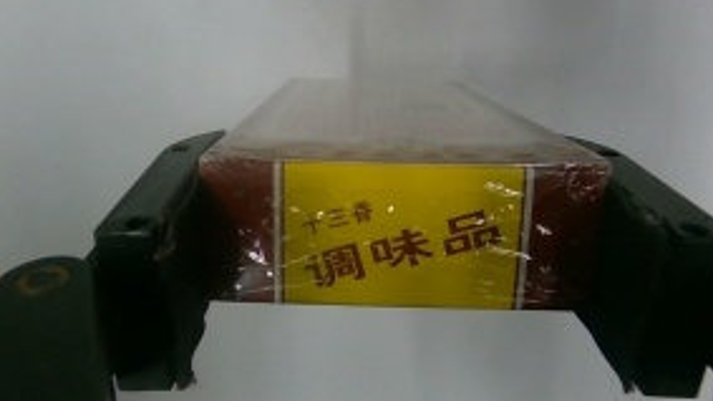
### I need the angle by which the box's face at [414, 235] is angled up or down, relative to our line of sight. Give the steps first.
Normal (right, down, forward): x=0.04, y=0.34, z=-0.94
Result: down by 24°

